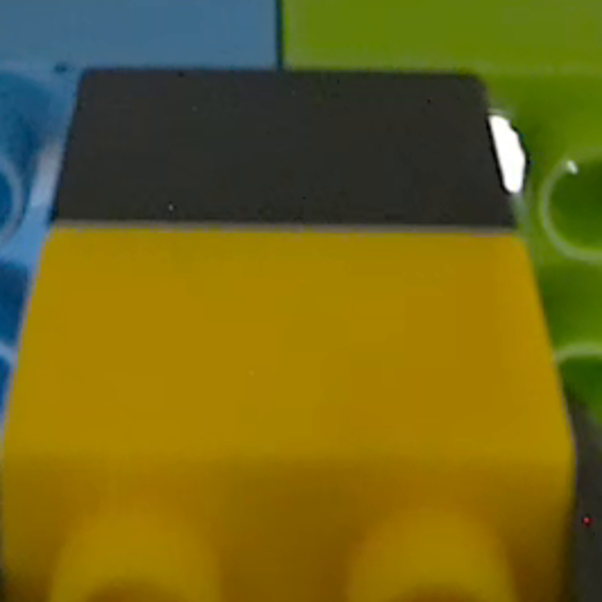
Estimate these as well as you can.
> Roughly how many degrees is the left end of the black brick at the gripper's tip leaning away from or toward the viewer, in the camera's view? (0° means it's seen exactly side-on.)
Toward by 1 degree.
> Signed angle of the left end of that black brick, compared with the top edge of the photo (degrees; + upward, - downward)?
2
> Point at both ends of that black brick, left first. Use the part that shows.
(57, 143) and (514, 161)
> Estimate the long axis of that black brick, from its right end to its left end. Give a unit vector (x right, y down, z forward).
(-1.00, -0.03, -0.03)
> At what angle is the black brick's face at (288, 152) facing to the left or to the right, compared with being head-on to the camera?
Right by 4 degrees.
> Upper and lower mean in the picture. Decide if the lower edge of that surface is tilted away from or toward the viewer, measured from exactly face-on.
Toward.
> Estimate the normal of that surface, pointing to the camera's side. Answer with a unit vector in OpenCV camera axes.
(0.04, -0.74, -0.67)
